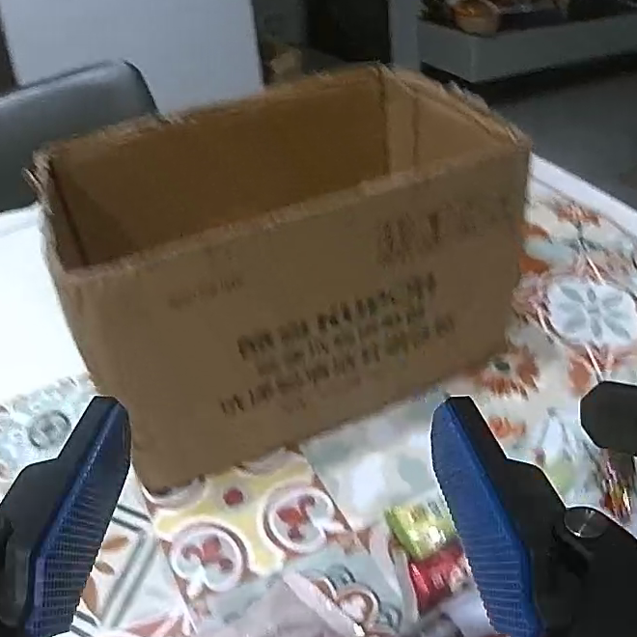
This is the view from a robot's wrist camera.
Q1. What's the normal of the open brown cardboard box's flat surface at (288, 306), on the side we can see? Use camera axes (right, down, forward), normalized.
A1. (0.41, 0.60, -0.69)

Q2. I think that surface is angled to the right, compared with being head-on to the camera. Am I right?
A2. Yes

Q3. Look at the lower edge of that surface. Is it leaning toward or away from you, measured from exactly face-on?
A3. Away from me

